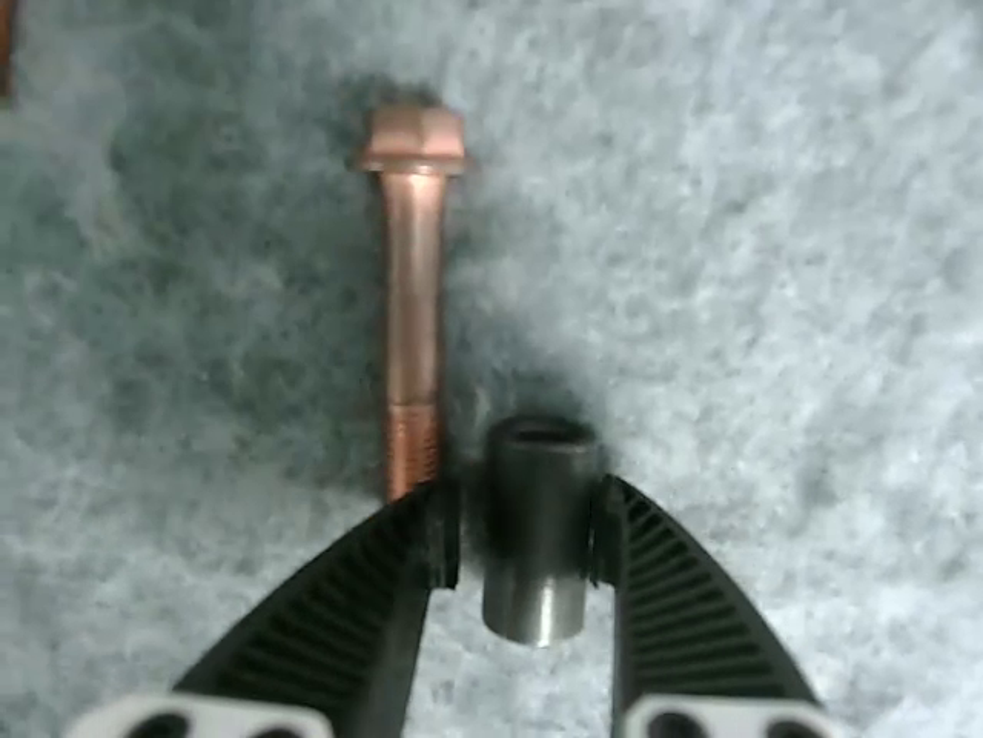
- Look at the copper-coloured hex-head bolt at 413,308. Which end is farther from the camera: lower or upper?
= Lower
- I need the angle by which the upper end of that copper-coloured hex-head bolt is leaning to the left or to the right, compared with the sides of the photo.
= 0°
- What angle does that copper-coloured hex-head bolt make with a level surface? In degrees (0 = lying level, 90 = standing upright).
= 3°
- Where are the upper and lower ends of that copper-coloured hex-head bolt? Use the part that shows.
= 412,106 and 414,499
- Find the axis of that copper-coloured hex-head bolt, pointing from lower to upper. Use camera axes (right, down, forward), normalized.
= (0.02, -0.97, -0.24)
